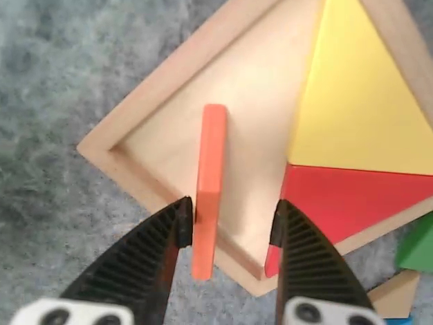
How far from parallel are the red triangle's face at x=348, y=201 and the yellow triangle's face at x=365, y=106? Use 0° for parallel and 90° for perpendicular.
2°
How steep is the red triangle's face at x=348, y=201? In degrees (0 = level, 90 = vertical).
1°
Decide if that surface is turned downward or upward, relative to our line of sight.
downward
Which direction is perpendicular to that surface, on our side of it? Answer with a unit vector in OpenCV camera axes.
(-0.04, 0.49, -0.87)
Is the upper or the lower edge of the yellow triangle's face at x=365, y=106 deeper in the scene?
the lower edge
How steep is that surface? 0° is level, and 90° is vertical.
2°
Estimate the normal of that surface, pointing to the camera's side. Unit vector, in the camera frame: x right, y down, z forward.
(-0.02, 0.48, -0.88)
